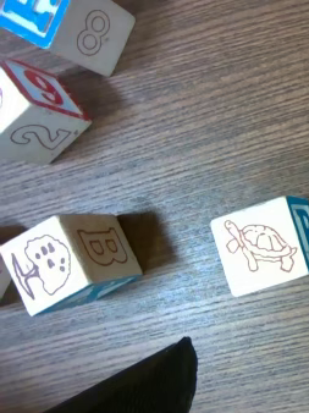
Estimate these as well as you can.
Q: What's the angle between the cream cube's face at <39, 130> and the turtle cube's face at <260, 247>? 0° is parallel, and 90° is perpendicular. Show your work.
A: Normal (right, down, forward): [0.47, 0.75, -0.46]
Other normal: [-0.59, -0.02, -0.81]
Result: 86 degrees
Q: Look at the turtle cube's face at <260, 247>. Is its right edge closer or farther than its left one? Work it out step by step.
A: Normal (right, down, forward): [-0.59, -0.02, -0.81]
Result: Closer
